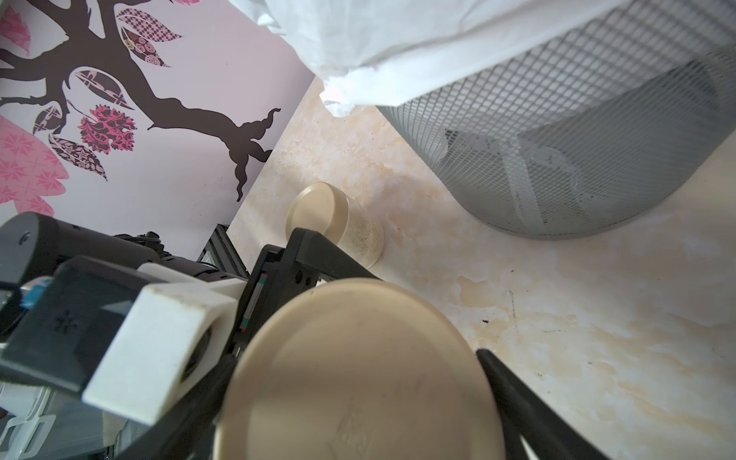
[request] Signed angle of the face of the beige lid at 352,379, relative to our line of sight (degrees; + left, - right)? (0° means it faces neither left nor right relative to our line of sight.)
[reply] 3
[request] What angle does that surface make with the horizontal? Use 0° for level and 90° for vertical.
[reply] 34°
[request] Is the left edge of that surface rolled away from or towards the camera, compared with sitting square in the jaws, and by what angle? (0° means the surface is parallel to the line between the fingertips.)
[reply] away by 2°
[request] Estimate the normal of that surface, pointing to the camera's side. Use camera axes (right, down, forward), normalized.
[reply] (0.00, -0.31, -0.95)
